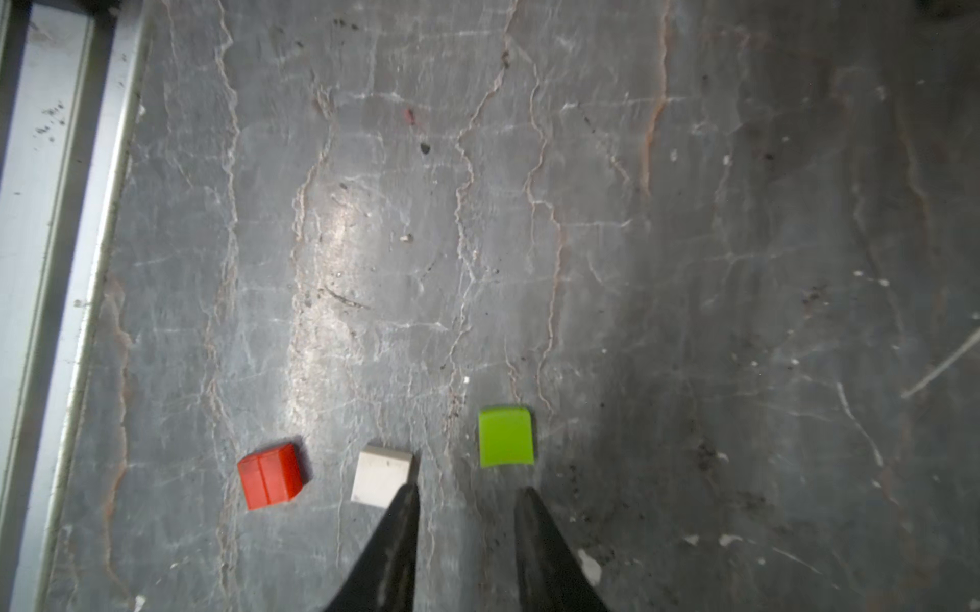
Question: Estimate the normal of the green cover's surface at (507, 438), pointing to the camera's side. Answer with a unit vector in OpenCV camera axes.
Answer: [0.03, 0.00, -1.00]

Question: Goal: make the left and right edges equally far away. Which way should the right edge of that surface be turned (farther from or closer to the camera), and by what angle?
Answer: Turn it closer to the camera by 4 degrees

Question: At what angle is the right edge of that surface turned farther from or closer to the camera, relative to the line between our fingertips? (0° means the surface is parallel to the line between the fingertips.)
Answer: Closer by 1 degree

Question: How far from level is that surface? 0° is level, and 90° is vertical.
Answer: 1 degree

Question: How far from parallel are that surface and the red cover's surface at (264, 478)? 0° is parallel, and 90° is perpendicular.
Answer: 5 degrees

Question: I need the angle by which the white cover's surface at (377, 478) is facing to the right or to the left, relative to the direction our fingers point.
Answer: 0 degrees

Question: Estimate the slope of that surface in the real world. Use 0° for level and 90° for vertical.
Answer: 3 degrees

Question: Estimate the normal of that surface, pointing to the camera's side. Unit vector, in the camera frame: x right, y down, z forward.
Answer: [0.04, -0.03, -1.00]

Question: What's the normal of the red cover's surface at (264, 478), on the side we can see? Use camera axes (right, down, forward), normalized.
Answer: [0.11, -0.01, -0.99]

